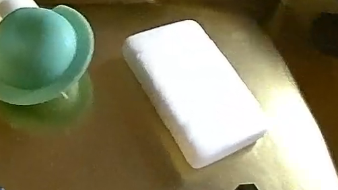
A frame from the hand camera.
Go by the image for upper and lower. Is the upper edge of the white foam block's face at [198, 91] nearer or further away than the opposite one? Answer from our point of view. Further away.
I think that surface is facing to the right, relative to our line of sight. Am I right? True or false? True.
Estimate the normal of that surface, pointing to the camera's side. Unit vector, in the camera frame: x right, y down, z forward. (0.20, -0.58, -0.79)
